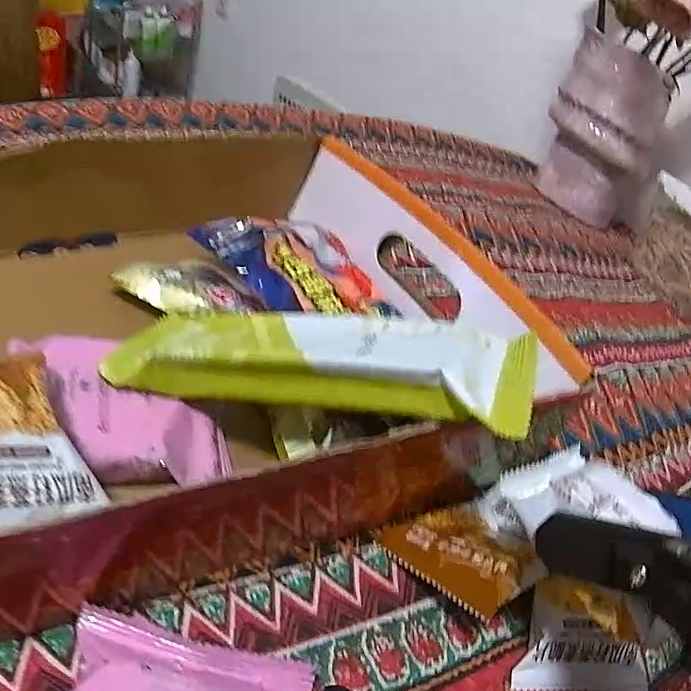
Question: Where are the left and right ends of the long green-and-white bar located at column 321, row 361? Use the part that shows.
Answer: column 100, row 355 and column 538, row 384

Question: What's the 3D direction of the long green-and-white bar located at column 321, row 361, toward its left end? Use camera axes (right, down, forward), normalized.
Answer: [-0.95, -0.03, 0.30]

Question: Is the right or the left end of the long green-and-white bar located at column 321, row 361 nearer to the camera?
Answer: right

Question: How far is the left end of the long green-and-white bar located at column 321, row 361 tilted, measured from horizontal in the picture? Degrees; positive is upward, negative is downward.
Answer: 4

